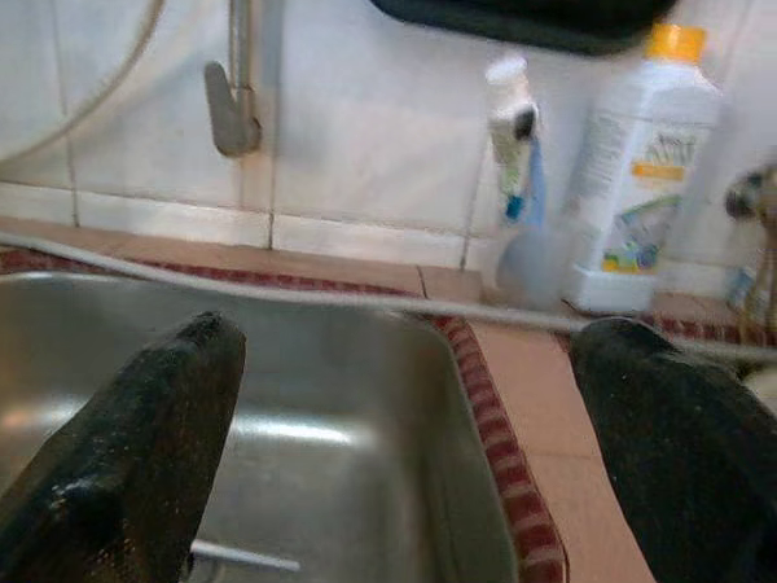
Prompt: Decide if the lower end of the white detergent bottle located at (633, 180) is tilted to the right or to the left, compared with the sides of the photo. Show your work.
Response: Ends: lower (599, 314); upper (674, 24)
Result: left

